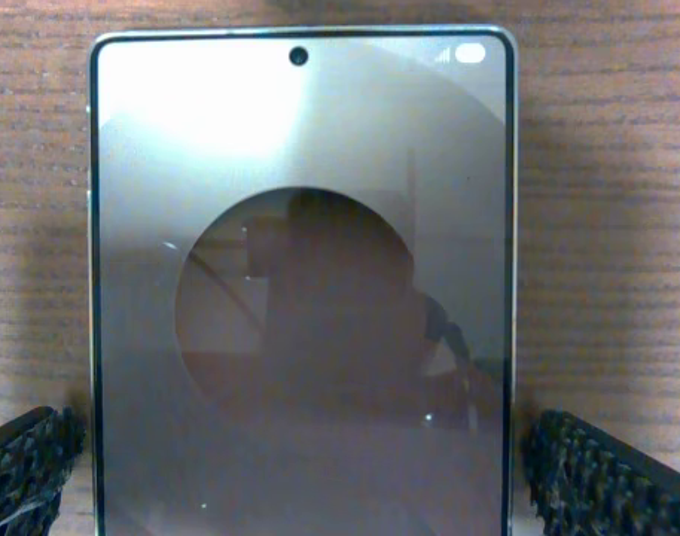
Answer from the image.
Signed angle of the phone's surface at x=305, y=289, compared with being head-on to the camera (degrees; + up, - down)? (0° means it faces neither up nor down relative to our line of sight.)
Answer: -5
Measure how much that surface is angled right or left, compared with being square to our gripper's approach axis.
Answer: 0°
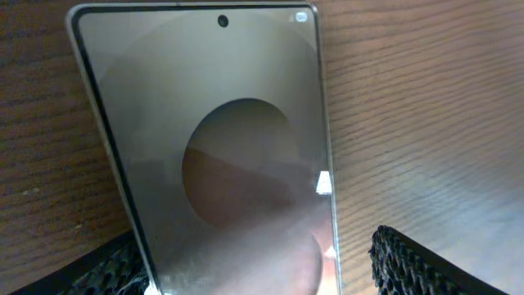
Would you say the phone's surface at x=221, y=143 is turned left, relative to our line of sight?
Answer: no
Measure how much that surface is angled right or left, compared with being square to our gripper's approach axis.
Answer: 24° right
